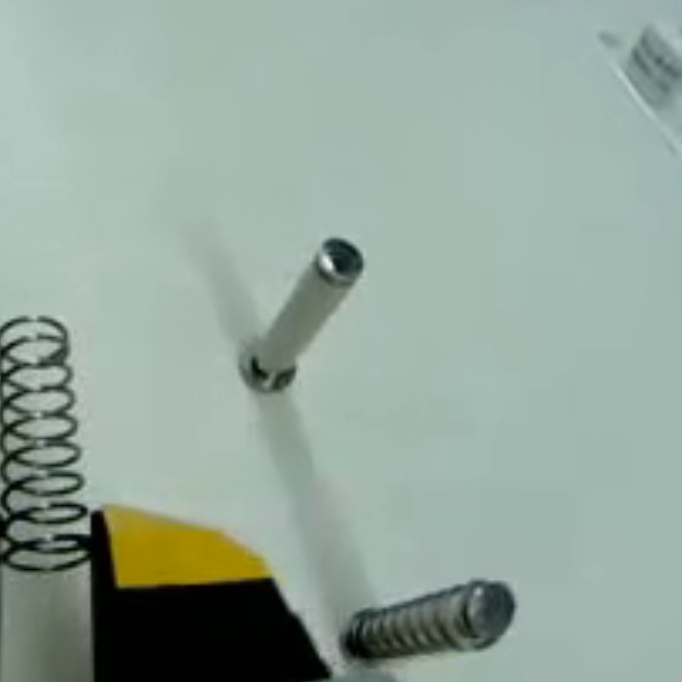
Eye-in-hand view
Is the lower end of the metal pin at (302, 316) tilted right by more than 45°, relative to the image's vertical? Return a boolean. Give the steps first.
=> Ends: lower (252, 387); upper (350, 243)
Result: False
